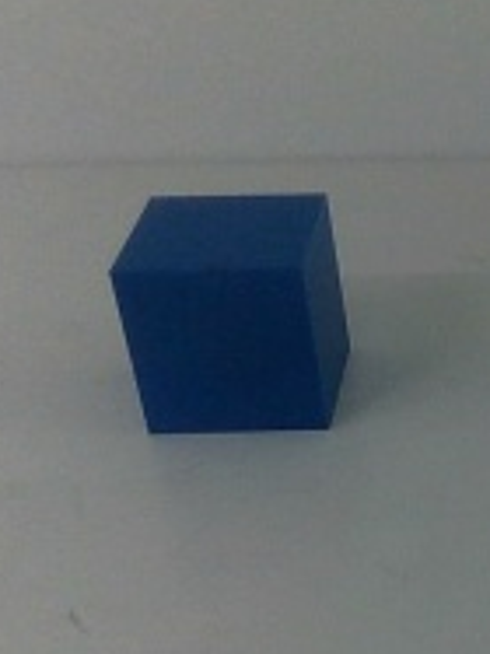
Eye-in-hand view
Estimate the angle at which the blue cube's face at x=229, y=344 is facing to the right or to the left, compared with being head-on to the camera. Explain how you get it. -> Normal (right, down, forward): [-0.14, 0.53, -0.83]
Result: left by 10 deg
